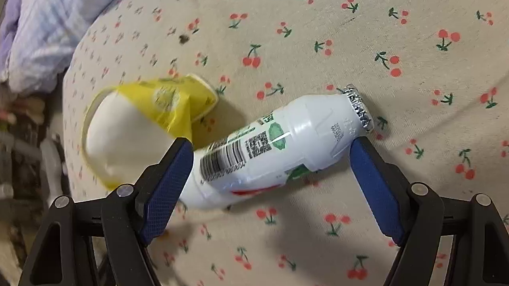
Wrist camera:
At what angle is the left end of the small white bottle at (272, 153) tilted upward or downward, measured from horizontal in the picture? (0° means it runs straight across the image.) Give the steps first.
Ends: left (178, 194); right (364, 103)
Result: Down by 26°
